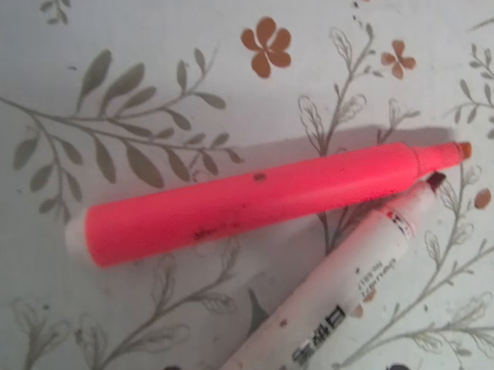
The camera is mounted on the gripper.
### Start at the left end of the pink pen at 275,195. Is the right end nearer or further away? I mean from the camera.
Further away

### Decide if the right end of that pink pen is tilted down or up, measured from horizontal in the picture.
Up

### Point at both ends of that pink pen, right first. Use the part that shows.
469,144 and 67,249

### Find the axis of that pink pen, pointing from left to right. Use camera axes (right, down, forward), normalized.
(0.97, -0.23, 0.12)

